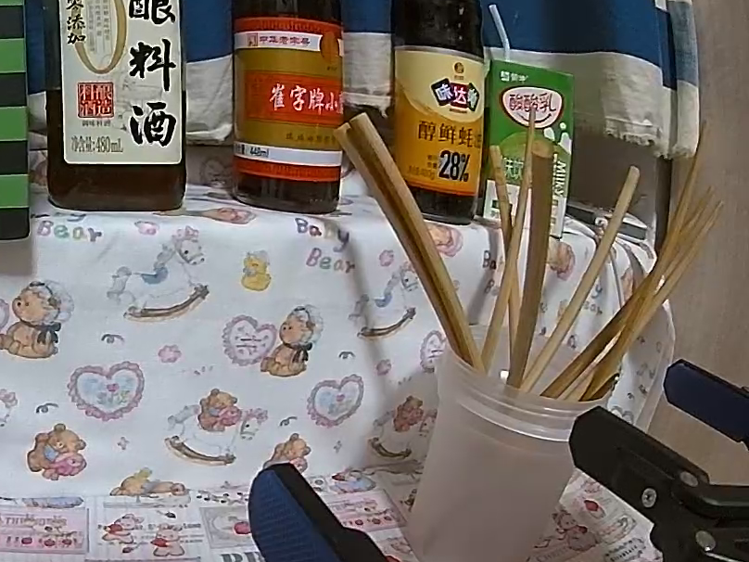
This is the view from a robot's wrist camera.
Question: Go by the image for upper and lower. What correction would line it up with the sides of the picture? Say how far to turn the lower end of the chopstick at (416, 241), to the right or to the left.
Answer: turn it 27° left

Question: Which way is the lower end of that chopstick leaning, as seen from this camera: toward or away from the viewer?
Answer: away

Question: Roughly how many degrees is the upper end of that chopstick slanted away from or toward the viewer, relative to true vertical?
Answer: 13° toward

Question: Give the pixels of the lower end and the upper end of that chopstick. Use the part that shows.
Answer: (472, 367) and (347, 122)

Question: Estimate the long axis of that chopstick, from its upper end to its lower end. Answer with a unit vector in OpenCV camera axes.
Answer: (0.47, 0.82, 0.31)

